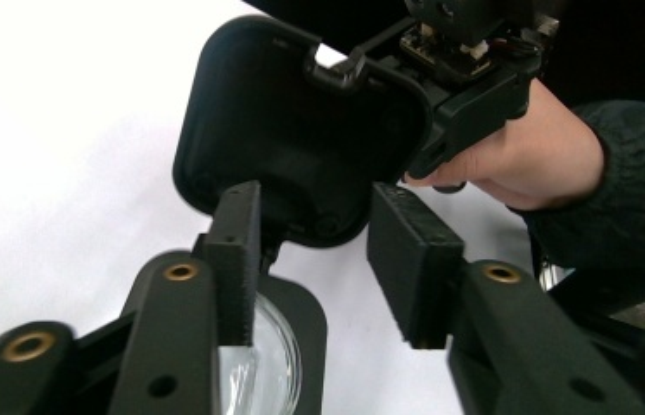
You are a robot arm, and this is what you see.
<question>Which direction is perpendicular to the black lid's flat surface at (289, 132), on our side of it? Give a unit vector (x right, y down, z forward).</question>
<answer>x=0.00, y=0.61, z=-0.79</answer>
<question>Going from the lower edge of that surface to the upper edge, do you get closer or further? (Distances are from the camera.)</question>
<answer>Closer.</answer>
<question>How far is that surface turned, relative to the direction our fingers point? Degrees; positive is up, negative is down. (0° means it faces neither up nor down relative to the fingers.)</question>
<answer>-20</answer>
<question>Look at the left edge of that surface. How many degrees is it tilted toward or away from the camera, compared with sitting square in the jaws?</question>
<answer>5 degrees away.</answer>
